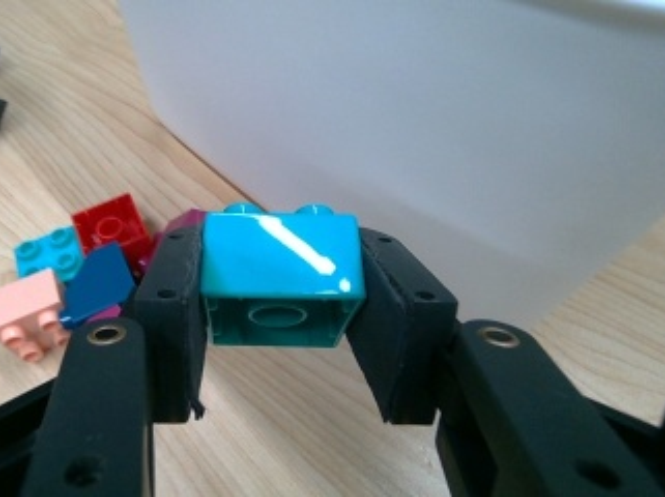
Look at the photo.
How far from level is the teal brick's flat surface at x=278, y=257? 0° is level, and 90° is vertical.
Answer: 7°
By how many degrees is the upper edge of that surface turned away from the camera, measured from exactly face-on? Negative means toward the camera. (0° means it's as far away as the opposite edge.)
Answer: 27
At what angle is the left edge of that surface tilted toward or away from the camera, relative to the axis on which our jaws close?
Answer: 4° away from the camera
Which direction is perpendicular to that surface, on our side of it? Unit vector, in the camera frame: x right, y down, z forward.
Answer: x=0.12, y=-0.47, z=-0.88
